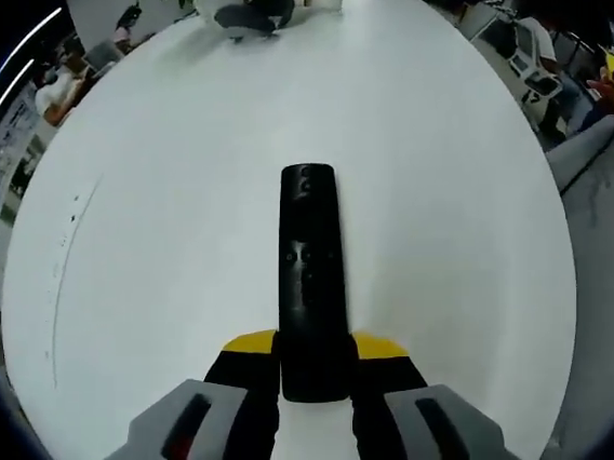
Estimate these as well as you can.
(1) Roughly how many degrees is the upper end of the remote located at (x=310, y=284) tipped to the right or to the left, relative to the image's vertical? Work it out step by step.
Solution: Ends: upper (x=305, y=163); lower (x=318, y=402)
Result: 3 deg to the left
